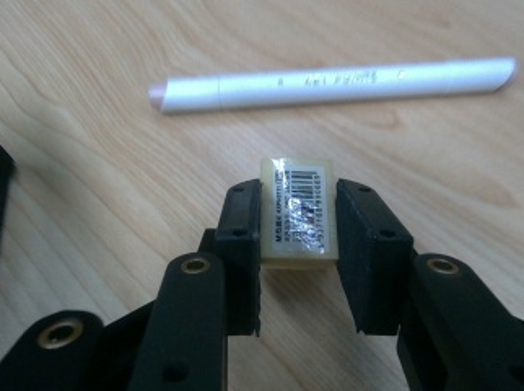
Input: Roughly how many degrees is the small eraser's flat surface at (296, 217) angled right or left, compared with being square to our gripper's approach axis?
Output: 0°
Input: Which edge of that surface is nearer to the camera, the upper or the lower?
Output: lower
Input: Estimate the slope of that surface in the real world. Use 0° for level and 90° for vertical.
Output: 2°
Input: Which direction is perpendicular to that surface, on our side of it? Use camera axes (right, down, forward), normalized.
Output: (0.00, -0.41, -0.91)
